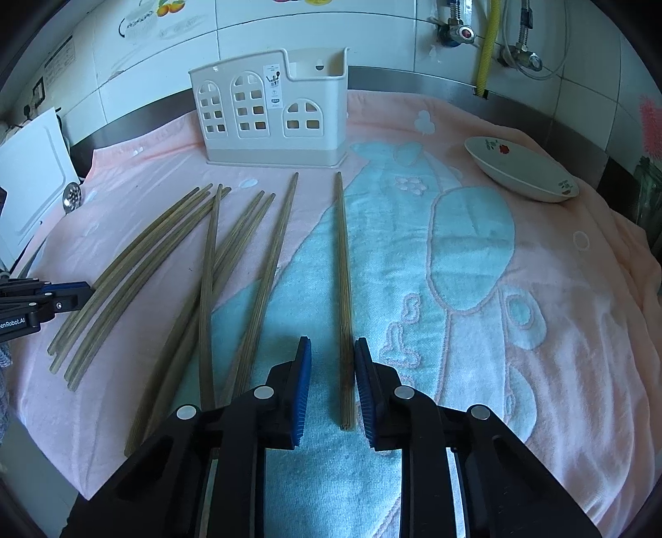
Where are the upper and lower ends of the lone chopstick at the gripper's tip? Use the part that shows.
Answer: (338, 171) and (348, 430)
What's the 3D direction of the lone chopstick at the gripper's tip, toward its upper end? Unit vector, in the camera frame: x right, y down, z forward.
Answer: x=0.00, y=-0.74, z=0.67
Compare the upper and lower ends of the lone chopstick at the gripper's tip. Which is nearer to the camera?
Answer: Lower.
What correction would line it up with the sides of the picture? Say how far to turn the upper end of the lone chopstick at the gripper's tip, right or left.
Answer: Turn it right by 2°.
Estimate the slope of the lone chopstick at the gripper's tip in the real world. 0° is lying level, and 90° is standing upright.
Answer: 0°.
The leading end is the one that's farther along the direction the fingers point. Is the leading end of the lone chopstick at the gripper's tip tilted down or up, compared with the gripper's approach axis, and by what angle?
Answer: Up by 36°.
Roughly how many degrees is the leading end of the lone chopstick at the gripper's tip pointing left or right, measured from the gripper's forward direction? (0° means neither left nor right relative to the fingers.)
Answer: 0°.
